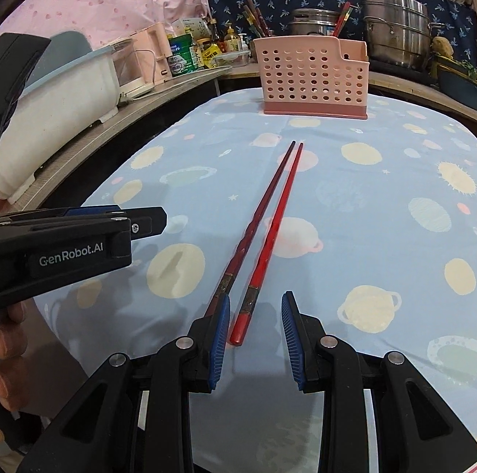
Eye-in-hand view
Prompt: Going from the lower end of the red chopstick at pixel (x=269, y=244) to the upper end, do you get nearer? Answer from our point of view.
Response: No.

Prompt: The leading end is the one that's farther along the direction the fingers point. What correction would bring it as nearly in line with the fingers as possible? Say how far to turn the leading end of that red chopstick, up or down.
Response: Turn it 39° down.

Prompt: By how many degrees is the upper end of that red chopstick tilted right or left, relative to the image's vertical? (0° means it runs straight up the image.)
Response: 18° right.

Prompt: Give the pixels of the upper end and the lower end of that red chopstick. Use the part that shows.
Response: (x=301, y=143) and (x=234, y=345)

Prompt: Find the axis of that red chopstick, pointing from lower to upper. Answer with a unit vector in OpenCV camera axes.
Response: [0.33, -0.75, 0.57]

